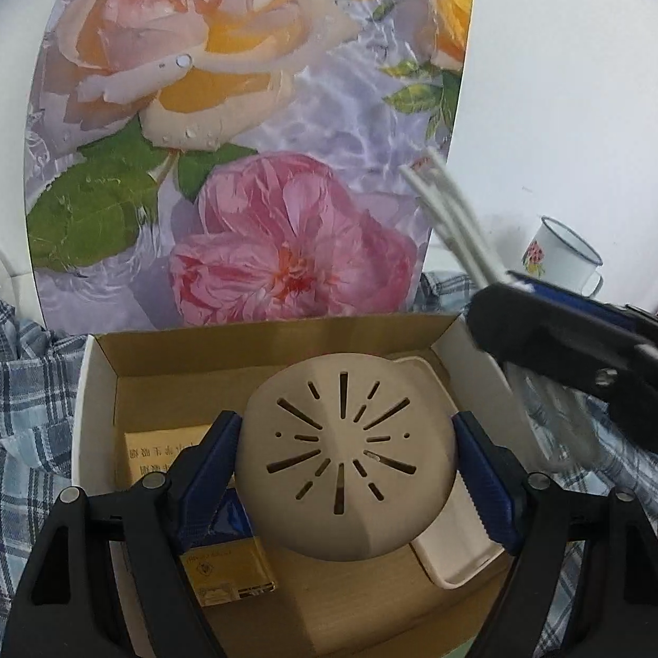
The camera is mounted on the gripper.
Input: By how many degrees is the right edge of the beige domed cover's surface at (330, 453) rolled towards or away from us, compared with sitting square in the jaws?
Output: 4 degrees towards us.
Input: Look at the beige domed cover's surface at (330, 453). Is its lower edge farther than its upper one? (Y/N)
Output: N
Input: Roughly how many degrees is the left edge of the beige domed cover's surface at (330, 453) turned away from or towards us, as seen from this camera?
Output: 6 degrees away from us.
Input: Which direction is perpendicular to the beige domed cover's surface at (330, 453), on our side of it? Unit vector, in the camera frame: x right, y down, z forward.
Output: [-0.09, -0.72, -0.69]
